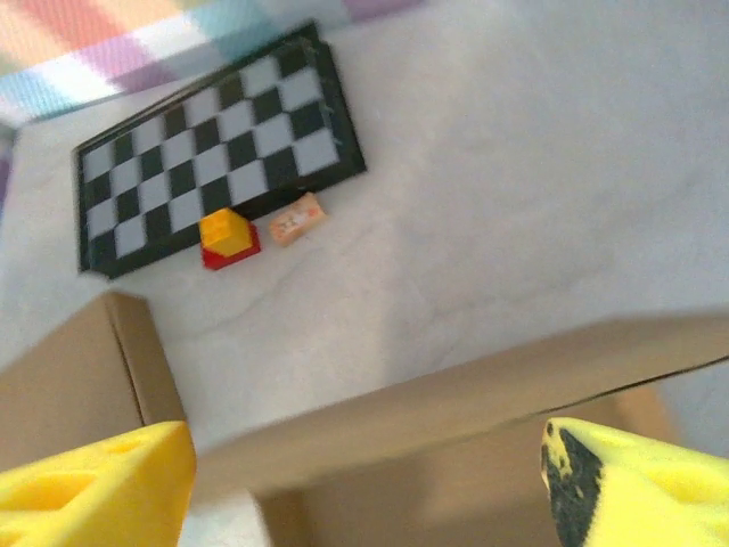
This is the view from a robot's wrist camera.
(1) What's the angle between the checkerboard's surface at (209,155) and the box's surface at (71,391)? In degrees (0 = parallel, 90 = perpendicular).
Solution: 1 degree
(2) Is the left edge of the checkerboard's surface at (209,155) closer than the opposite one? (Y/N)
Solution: N
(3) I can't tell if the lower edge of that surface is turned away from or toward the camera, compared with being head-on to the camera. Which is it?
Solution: Toward the camera
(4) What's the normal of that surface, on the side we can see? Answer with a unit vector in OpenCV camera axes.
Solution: (-0.33, -0.22, -0.92)
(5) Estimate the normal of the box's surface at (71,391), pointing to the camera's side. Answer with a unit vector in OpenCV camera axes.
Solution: (-0.32, -0.24, -0.91)
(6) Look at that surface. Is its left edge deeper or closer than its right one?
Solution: Deeper
